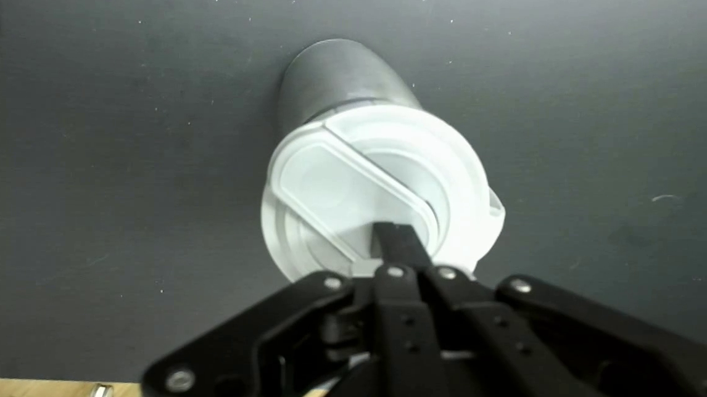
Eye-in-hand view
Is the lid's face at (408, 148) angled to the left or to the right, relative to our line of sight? right
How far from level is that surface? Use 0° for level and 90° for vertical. 8 degrees
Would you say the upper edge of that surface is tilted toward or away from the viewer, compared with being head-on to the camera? toward
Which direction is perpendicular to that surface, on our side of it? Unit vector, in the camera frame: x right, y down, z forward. [0.13, 0.27, -0.95]
